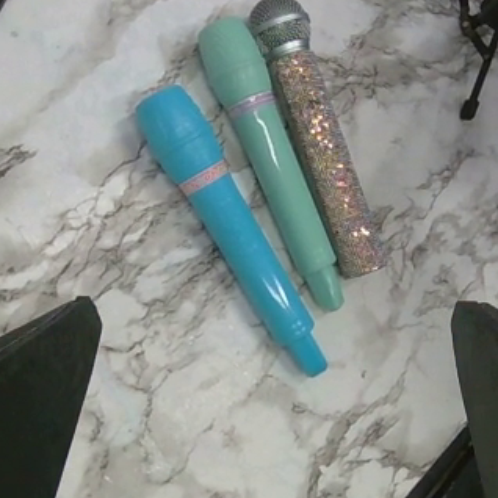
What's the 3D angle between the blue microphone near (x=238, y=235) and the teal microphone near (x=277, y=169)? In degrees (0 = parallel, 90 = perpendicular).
9°
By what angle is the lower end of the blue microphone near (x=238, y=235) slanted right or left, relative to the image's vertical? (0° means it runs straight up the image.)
Right by 31°
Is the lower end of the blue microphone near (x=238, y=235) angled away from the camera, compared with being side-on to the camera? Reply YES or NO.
YES
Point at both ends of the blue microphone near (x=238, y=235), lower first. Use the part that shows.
(x=321, y=372) and (x=152, y=95)
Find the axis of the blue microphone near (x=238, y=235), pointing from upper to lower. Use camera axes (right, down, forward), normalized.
[0.51, 0.84, 0.20]
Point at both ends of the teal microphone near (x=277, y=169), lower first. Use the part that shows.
(x=335, y=309) and (x=216, y=21)
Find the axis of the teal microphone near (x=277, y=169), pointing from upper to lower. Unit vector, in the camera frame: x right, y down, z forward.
[0.39, 0.91, 0.12]
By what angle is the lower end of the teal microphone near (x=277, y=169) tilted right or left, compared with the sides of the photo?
Right by 22°
